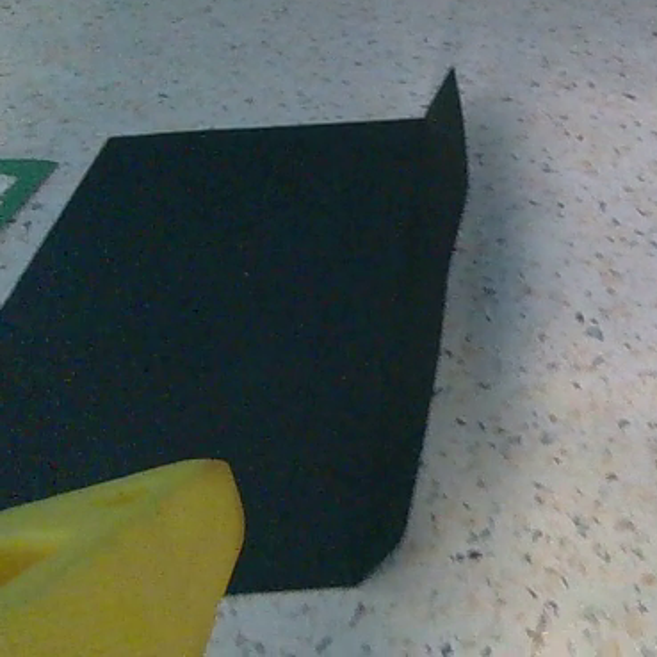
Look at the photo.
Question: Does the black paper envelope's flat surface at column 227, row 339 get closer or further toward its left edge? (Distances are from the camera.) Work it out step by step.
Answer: Normal (right, down, forward): (-0.29, -0.59, -0.75)
Result: Further.

